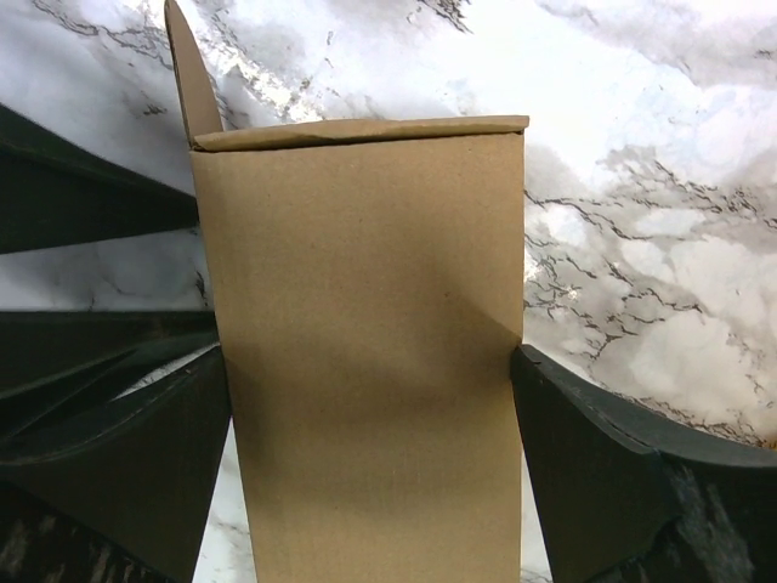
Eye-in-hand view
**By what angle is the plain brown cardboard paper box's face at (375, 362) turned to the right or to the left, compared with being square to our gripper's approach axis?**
right by 9 deg

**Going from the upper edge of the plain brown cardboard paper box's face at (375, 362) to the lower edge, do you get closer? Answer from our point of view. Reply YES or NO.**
NO

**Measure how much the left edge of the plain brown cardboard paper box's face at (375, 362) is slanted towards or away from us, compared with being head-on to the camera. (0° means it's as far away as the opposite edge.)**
towards by 6 deg

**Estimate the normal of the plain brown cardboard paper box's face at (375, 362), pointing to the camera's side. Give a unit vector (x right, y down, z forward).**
[0.13, 0.23, -0.96]

